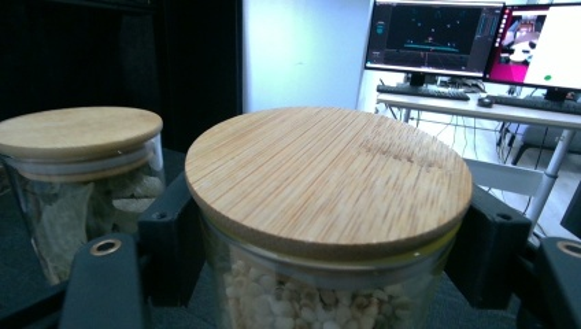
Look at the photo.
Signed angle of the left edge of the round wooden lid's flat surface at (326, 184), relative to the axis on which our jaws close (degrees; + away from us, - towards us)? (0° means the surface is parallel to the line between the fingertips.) -1
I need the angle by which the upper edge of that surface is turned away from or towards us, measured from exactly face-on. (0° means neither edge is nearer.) 56 degrees away
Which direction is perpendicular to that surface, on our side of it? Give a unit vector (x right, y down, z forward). [0.03, -0.86, -0.51]
